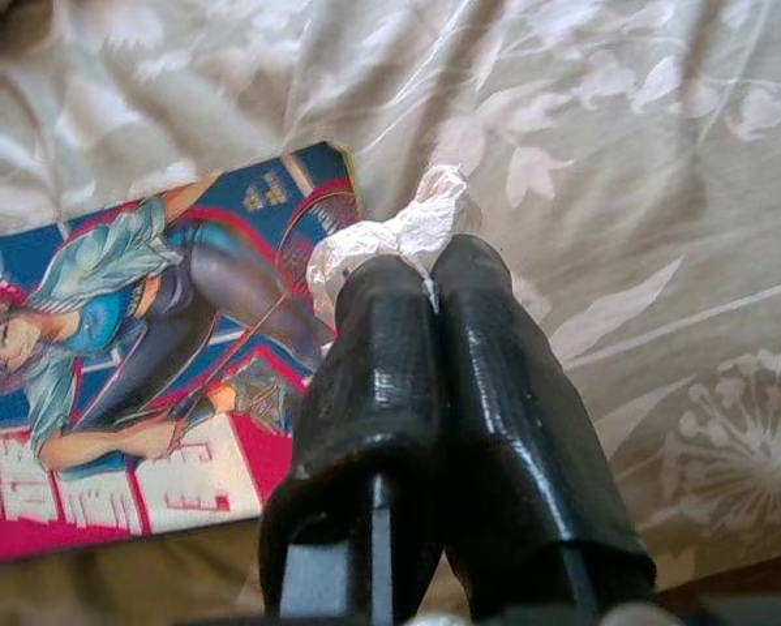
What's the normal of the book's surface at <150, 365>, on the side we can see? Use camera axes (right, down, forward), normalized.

x=-0.21, y=-0.30, z=-0.93

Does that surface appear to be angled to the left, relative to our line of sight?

yes

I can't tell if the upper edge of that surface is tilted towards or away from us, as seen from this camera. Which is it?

away

